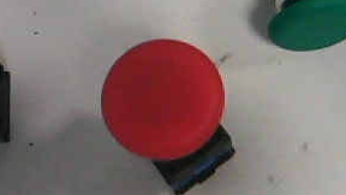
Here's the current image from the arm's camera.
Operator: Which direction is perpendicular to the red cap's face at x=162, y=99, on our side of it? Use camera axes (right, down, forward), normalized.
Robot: (-0.09, -0.24, -0.97)
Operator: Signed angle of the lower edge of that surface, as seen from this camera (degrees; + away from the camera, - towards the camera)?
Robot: -14
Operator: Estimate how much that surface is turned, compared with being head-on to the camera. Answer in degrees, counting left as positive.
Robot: 6
